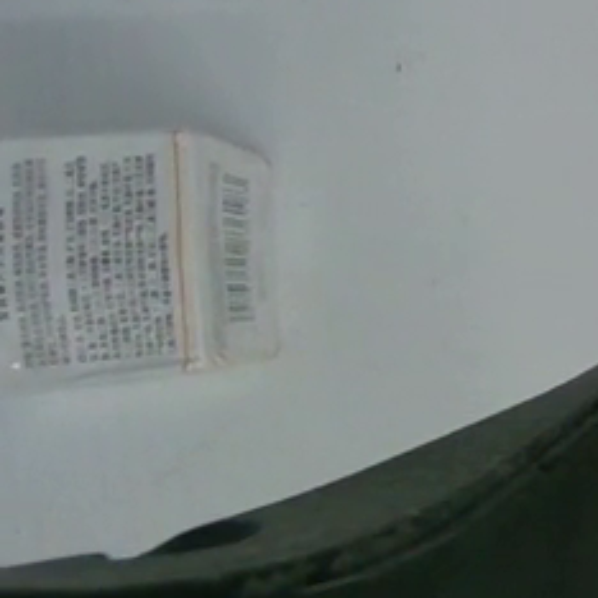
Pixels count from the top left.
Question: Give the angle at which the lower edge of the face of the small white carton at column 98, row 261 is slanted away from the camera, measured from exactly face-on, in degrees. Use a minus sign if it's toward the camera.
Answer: -2

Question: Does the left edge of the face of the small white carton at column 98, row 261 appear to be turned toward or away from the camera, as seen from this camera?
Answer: away

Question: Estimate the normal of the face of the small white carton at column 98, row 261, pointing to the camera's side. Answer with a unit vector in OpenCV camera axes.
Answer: x=-0.23, y=0.00, z=-0.97

